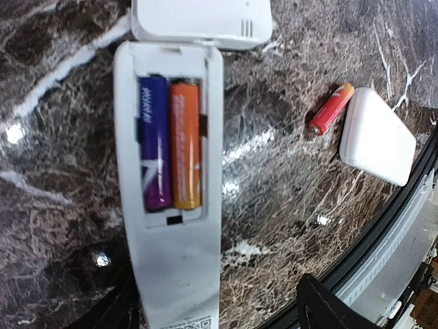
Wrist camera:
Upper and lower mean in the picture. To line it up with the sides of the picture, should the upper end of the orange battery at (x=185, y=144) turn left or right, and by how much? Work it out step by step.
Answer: Ends: upper (x=184, y=79); lower (x=187, y=209)
Result: Turn it 1 degree right.
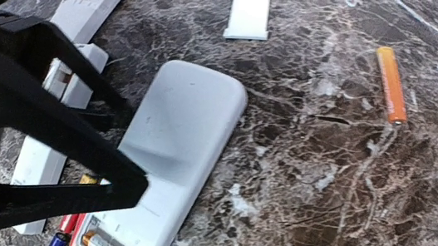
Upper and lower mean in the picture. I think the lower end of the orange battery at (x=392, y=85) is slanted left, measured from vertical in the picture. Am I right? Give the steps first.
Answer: Ends: lower (x=398, y=123); upper (x=384, y=46)
Result: No.
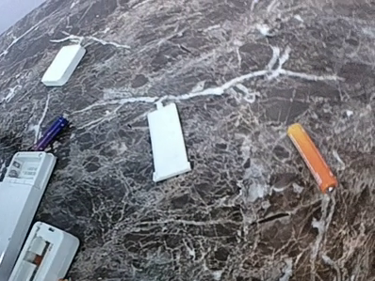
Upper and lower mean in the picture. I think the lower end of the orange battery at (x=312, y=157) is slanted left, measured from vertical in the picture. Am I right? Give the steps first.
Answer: Ends: lower (x=332, y=190); upper (x=291, y=125)
Result: No.
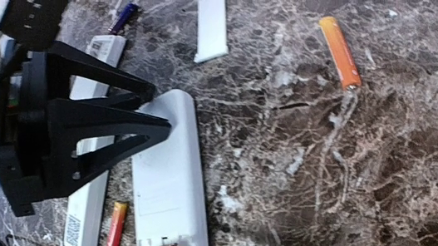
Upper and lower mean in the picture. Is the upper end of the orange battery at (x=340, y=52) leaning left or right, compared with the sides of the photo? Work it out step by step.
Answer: Ends: upper (x=326, y=16); lower (x=352, y=88)
Result: Left.
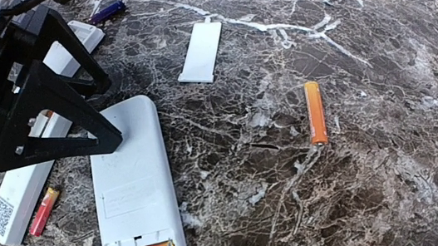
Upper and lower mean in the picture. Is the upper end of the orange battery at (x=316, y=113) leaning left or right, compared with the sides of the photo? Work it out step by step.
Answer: Ends: upper (x=311, y=81); lower (x=320, y=144)
Result: Left.
